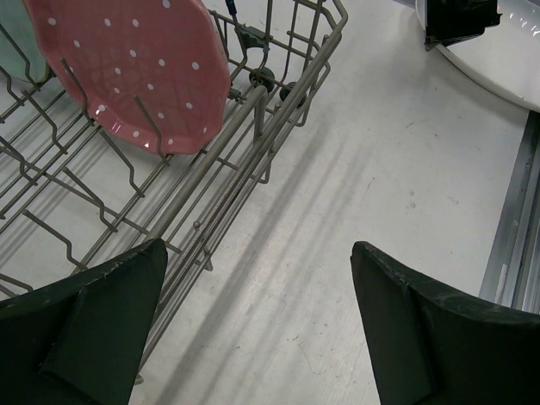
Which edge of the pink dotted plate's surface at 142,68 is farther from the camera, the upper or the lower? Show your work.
Normal (right, down, forward): (-0.33, 0.68, -0.65)
Result: Lower

